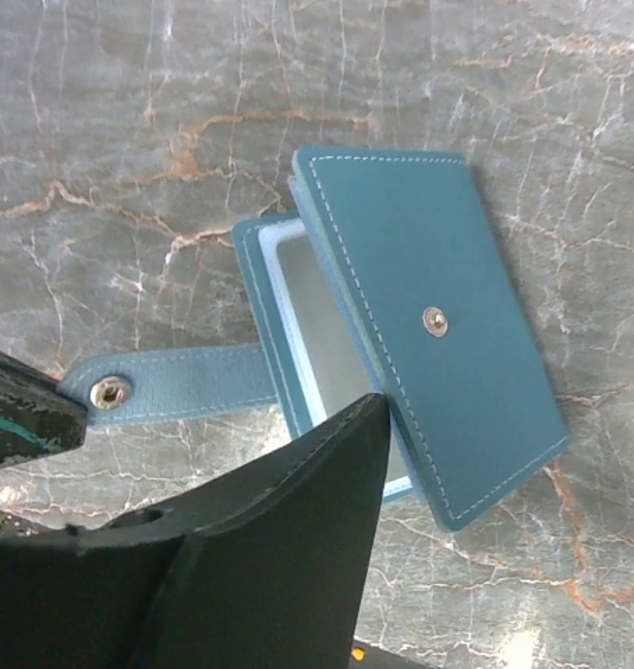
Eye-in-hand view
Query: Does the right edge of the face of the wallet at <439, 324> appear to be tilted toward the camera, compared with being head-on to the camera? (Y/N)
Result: N
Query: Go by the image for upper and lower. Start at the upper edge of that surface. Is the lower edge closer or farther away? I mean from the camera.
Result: closer
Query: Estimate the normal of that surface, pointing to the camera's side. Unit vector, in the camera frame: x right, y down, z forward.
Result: (0.57, -0.30, -0.76)
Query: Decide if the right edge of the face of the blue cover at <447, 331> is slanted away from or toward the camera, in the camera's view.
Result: away
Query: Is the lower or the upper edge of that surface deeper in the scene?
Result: upper
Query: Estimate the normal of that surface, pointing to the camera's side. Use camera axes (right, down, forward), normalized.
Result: (0.58, -0.30, -0.76)
